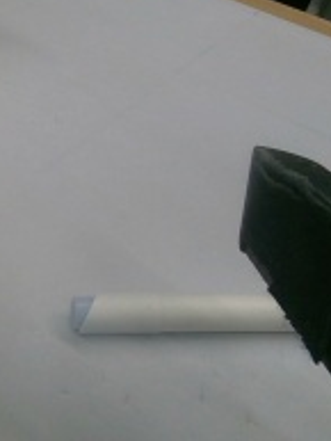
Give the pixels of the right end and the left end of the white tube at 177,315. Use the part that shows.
291,314 and 71,316

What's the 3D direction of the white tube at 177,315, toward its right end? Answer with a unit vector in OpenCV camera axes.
[0.92, 0.02, 0.38]

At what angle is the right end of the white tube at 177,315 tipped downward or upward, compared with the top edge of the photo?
0 degrees.

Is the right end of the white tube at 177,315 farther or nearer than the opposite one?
Farther.

